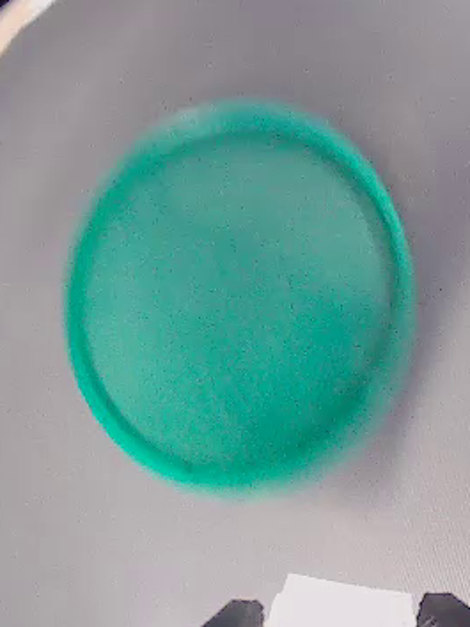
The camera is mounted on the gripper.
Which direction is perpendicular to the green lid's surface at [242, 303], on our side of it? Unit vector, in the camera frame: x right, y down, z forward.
x=-0.24, y=-0.04, z=-0.97

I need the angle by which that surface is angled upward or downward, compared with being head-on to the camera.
4° up

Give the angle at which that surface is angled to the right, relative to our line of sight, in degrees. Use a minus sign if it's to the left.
-13

